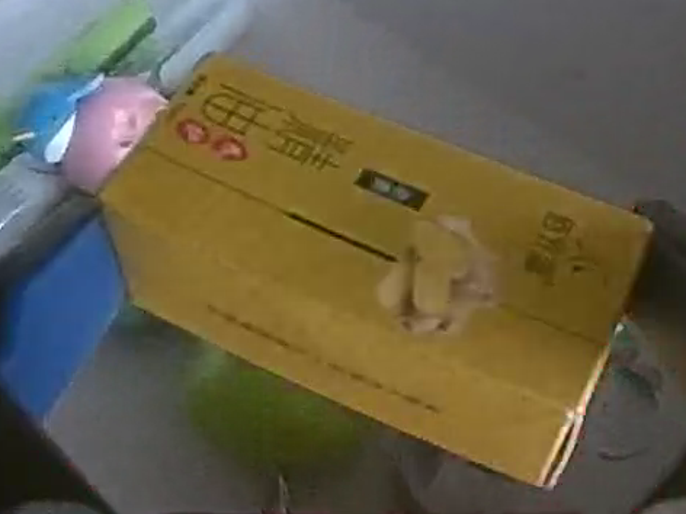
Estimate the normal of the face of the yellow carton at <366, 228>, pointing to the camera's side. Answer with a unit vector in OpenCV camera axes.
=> [-0.04, -0.52, -0.85]
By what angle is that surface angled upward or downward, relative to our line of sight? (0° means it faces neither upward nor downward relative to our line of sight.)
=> up by 33 deg
